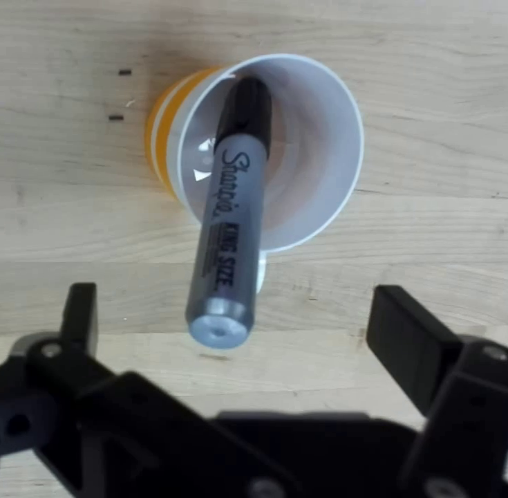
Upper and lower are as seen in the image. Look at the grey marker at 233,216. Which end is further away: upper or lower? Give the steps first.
Ends: lower 217,348; upper 249,77
Axis, upper to lower (right, down, forward): (-0.05, 0.73, -0.68)
Result: the upper end
